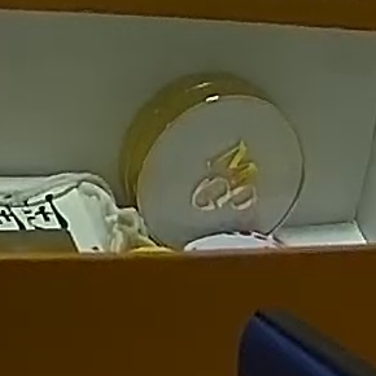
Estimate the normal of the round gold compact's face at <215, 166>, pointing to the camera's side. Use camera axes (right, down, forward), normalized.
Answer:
(0.33, 0.35, -0.88)
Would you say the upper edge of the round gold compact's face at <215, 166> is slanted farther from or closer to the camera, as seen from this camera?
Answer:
Closer
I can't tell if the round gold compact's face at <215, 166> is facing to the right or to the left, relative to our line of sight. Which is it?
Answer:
Right
